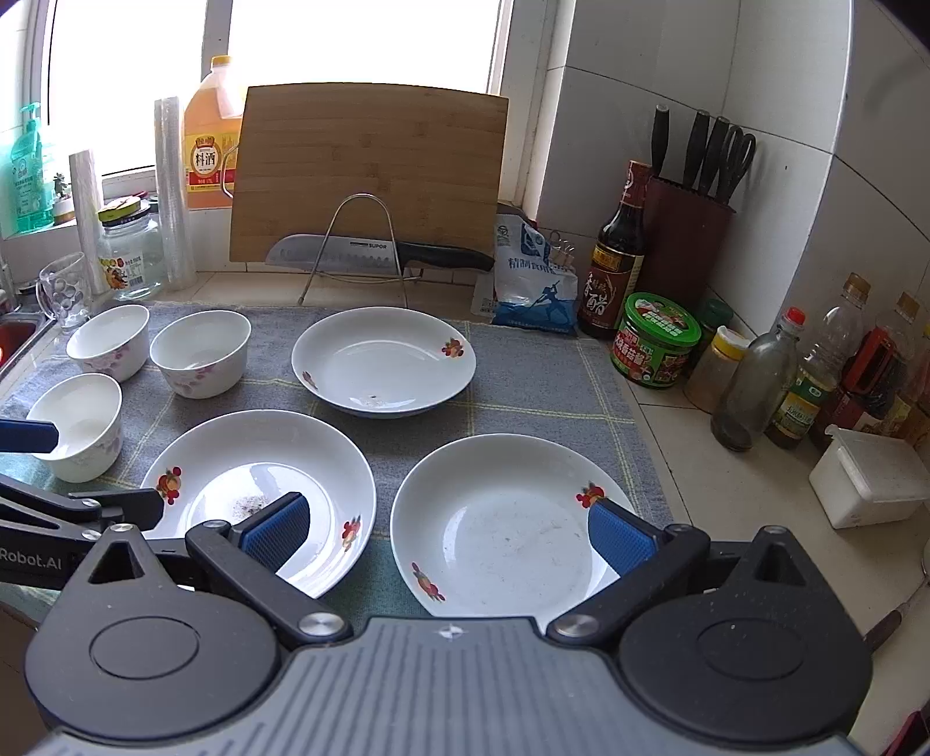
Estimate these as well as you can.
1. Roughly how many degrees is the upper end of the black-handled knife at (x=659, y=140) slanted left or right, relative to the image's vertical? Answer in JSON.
{"direction": "right", "degrees": 5}
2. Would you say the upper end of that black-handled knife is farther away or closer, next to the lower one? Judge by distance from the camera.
closer
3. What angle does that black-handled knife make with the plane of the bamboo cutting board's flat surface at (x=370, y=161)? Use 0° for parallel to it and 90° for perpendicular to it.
39 degrees
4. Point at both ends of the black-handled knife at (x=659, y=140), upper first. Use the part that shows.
(x=662, y=105) and (x=656, y=175)
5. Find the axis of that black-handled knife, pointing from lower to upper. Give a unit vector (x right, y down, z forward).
(-0.18, -0.48, -0.86)
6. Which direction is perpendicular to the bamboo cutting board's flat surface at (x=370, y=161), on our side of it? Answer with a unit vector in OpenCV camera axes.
(0.14, 0.32, -0.94)
